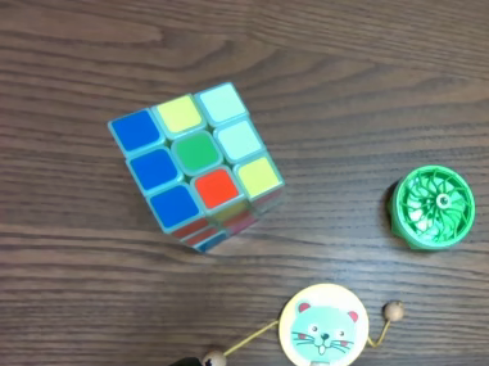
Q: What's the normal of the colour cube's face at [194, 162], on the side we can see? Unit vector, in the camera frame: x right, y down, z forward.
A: (-0.10, -0.27, -0.96)
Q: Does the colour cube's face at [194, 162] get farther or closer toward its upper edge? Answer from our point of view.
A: Farther.
